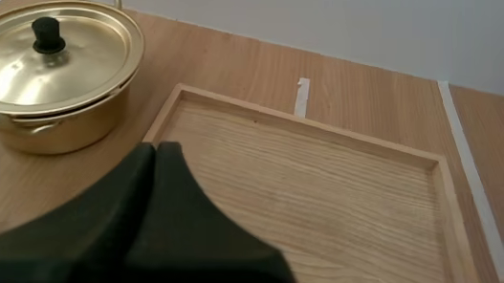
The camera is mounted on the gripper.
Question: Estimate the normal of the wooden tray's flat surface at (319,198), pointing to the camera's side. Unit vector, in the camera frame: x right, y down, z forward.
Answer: [0.14, -0.64, -0.76]

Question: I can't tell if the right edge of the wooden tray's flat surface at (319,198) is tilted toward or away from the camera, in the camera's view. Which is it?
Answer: away

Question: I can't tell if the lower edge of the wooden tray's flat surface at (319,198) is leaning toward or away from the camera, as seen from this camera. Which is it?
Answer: toward

